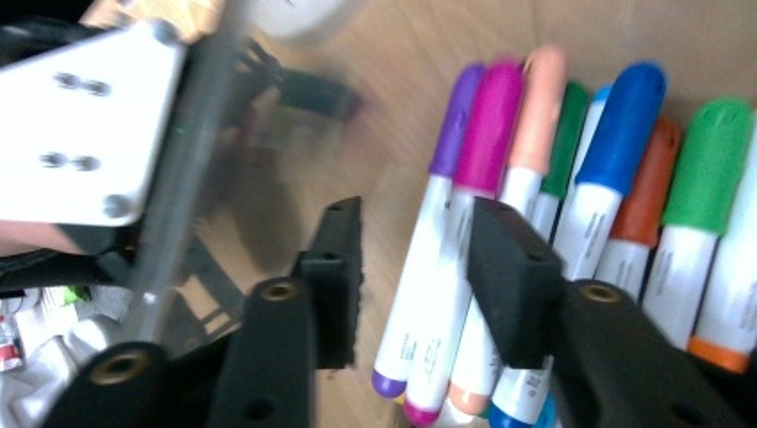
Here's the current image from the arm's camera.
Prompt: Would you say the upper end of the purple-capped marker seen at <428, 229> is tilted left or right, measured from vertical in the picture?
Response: right

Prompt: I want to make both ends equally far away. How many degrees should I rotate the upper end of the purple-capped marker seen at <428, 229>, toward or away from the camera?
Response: 0°

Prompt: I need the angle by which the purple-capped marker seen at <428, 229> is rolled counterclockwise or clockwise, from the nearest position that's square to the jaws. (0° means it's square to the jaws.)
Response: clockwise by 15°

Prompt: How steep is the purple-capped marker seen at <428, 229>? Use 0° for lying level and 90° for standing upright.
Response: 0°

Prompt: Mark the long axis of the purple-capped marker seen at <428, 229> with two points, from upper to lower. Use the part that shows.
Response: <471, 62> and <383, 396>

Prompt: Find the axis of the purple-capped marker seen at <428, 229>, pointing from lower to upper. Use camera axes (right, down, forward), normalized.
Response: [0.25, -0.97, 0.00]

